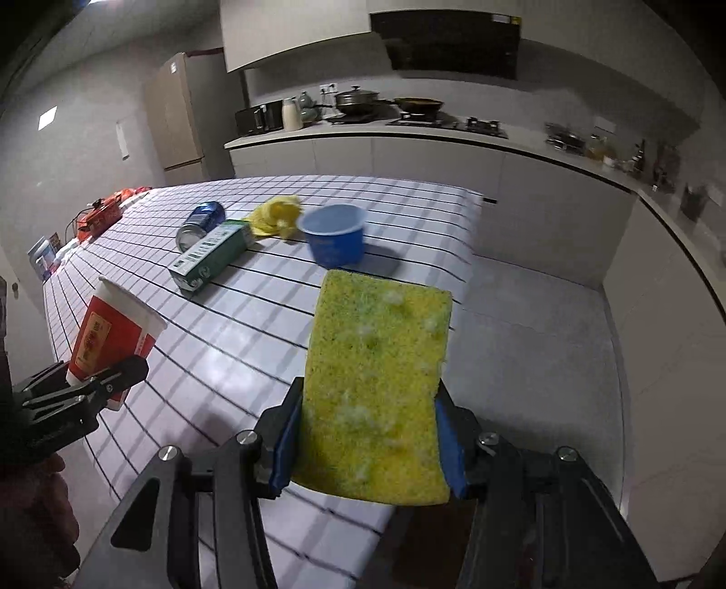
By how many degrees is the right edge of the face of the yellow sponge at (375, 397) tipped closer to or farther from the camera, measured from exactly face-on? Farther by 3 degrees.
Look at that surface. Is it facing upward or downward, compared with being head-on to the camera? Up.
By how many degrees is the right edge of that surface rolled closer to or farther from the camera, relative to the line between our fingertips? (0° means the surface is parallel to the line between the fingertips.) Farther by 1 degree.
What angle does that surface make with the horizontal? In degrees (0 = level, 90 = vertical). 16 degrees.
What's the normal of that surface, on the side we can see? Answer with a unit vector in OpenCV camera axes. x=0.02, y=-0.53, z=-0.85
